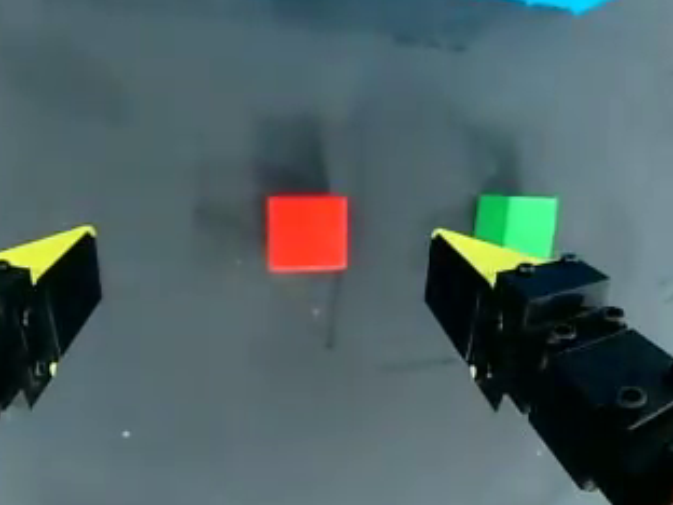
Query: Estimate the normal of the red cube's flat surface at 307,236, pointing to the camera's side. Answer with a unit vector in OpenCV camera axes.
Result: x=0.21, y=0.18, z=-0.96
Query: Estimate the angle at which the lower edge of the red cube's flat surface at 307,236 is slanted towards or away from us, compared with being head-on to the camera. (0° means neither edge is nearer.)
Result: 8 deg away
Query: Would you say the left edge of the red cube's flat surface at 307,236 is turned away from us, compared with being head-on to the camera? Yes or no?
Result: no
